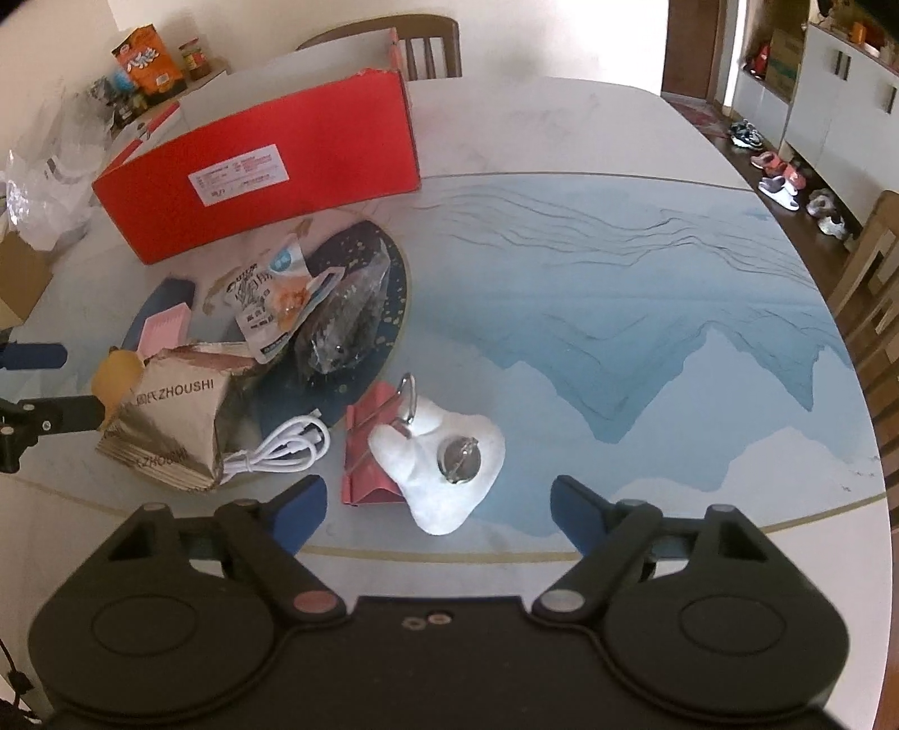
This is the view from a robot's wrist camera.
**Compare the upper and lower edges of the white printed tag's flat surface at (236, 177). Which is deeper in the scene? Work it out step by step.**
Normal (right, down, forward): [0.11, 0.85, -0.51]
Result: the lower edge

